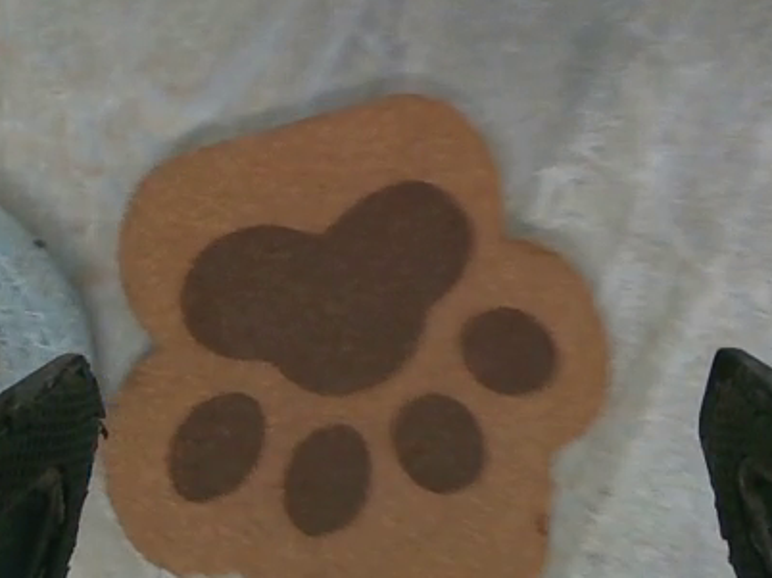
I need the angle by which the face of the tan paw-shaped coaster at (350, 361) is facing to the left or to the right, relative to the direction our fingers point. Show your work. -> Normal (right, down, forward): [0.13, 0.12, -0.98]
Fingers: [0.01, -0.63, 0.78]
Result: 10 degrees right
